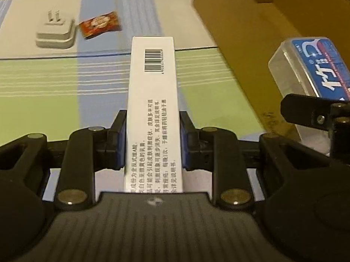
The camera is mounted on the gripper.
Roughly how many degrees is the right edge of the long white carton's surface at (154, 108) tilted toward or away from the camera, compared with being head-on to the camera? 0 degrees.
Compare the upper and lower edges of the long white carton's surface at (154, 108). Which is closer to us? Lower.
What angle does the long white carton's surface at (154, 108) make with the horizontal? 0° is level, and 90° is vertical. 8 degrees.
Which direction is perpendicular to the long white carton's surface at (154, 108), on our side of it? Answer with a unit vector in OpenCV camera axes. x=0.07, y=-0.44, z=-0.90
